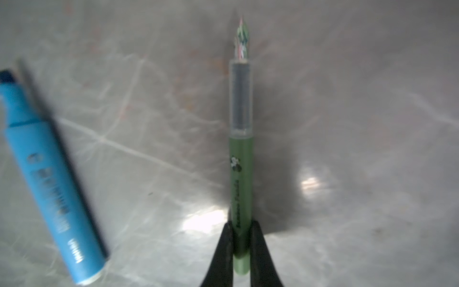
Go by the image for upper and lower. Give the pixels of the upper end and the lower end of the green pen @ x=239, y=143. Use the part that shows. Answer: x=235, y=18 and x=244, y=274
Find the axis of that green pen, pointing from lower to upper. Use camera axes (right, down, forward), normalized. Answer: (-0.04, -0.98, -0.20)
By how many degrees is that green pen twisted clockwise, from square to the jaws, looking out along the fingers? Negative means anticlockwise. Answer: -2
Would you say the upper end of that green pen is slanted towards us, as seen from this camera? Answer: yes
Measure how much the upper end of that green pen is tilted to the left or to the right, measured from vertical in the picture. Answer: left by 2°
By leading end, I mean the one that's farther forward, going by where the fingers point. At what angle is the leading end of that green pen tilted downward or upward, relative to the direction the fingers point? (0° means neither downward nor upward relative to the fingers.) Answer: up by 73°
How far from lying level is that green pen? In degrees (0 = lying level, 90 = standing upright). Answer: 5°
